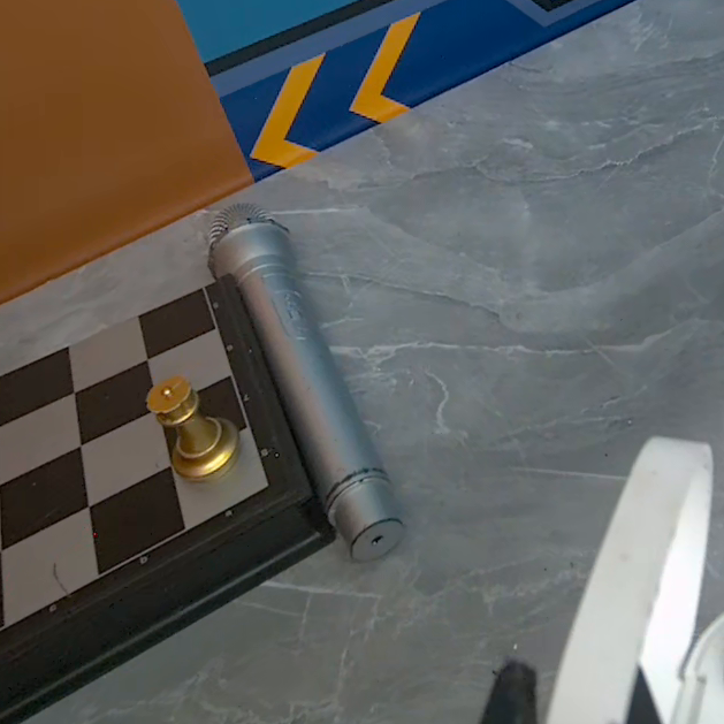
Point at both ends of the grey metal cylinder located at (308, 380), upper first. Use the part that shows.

(235, 203) and (381, 555)

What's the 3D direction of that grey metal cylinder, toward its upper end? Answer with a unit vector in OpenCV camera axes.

x=-0.35, y=-0.68, z=0.64

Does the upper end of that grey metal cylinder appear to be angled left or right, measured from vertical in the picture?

left

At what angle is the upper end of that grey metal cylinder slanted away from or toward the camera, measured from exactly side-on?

43 degrees away

